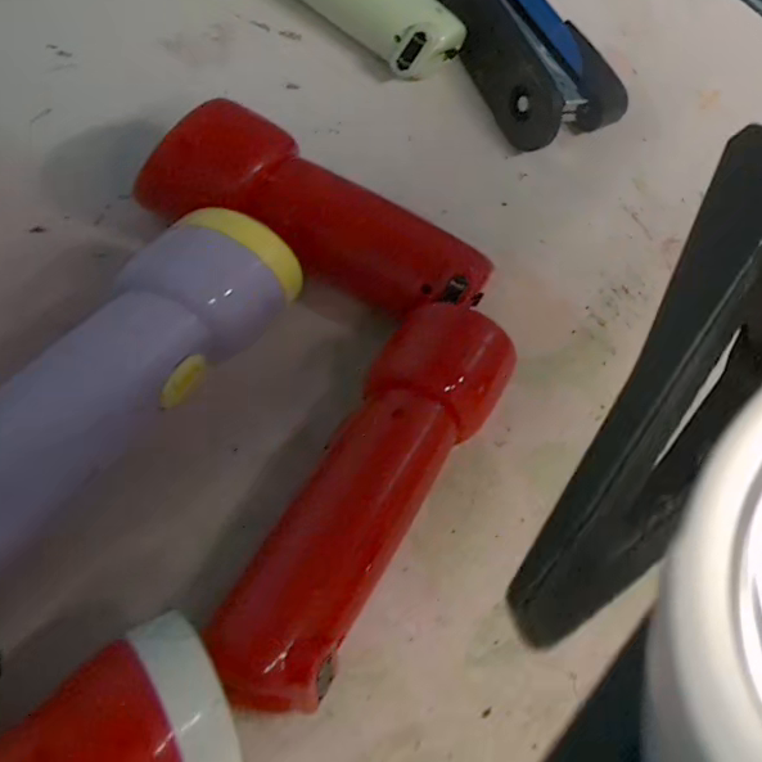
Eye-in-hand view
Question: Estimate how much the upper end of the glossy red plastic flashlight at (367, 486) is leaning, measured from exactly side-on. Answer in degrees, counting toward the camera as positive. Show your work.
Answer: Ends: upper (471, 309); lower (238, 706)
Axis, lower to upper (right, down, forward): (0.43, -0.79, 0.44)
Result: -23

